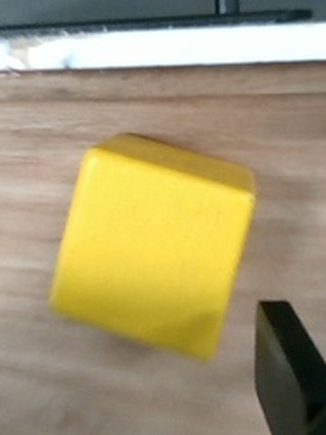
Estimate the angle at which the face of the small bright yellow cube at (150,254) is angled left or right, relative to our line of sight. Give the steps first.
Normal (right, down, forward): x=-0.11, y=0.22, z=-0.97
Result: left by 7 degrees
